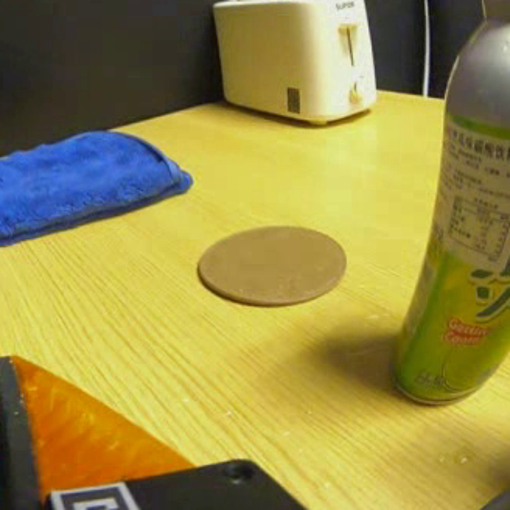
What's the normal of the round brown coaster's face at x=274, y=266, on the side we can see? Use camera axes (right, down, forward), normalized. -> (-0.02, -0.86, -0.51)
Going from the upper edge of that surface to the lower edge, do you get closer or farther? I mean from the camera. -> Closer.
